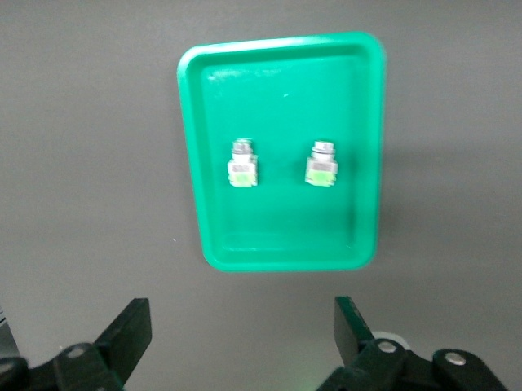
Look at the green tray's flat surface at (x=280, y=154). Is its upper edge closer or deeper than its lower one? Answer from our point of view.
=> closer
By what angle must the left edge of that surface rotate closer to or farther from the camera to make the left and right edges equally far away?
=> turn it closer to the camera by 2 degrees
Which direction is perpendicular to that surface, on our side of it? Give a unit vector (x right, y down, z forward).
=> x=-0.08, y=0.32, z=-0.94
